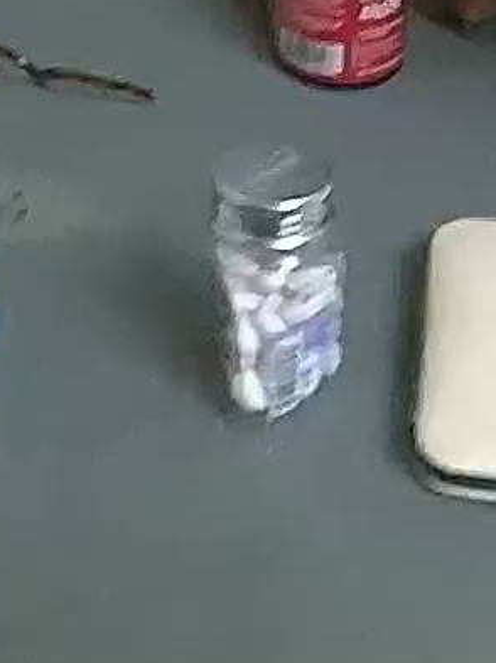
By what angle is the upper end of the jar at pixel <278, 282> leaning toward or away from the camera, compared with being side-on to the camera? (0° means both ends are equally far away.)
Toward the camera by 36 deg

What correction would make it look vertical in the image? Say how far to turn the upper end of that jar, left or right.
Turn it right by 5 deg

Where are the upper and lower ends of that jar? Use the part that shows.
<265, 148> and <290, 416>

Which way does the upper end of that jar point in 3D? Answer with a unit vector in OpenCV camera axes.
(-0.09, -0.79, -0.61)

